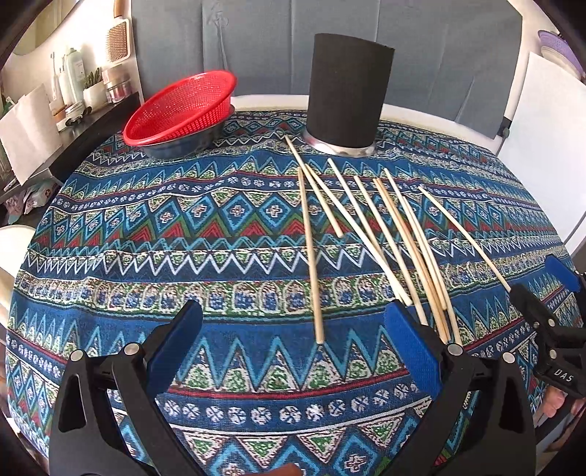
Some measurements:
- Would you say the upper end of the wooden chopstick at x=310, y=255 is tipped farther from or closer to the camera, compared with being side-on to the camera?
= farther
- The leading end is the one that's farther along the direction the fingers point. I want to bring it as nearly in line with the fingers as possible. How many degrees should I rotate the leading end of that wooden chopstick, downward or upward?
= turn it down by 36°
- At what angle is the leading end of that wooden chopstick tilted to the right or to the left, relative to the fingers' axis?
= left by 3°
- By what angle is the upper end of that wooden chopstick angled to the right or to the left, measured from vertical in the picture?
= left by 7°
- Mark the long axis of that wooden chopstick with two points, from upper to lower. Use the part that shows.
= x=299, y=166 and x=320, y=344
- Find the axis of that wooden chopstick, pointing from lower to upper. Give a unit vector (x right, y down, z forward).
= (-0.05, -0.78, 0.63)
